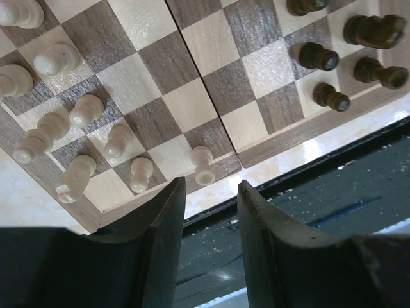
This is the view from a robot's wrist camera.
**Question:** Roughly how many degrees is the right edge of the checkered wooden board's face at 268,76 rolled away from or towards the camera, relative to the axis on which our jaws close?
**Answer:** 9 degrees away

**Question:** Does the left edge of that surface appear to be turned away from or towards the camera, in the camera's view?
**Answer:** Towards

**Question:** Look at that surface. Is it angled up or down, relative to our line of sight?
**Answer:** Down

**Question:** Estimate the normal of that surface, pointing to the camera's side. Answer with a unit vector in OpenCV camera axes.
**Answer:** [0.13, 0.48, -0.87]

